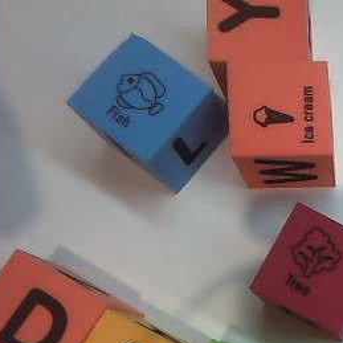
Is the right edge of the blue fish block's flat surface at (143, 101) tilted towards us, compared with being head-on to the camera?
Yes.
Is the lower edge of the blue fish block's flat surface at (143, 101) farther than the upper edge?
No.
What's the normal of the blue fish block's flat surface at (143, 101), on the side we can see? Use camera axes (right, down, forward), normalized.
(-0.27, -0.33, -0.90)
